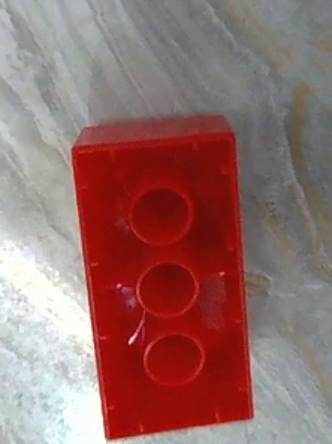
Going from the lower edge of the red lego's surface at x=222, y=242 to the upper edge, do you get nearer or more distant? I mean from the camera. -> nearer
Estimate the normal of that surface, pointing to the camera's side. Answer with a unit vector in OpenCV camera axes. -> [0.08, 0.39, -0.92]
